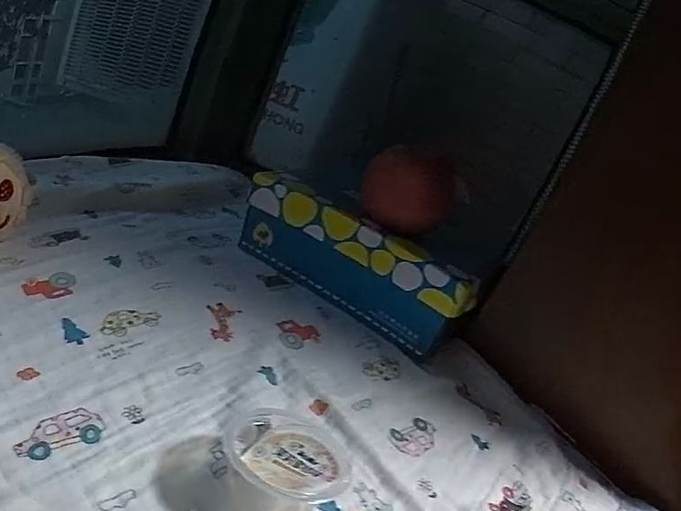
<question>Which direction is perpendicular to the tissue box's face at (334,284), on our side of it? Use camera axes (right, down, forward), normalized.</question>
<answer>(-0.51, 0.24, -0.82)</answer>
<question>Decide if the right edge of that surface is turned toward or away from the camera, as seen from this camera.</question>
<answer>toward</answer>
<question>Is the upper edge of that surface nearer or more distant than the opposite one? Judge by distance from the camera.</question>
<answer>nearer</answer>
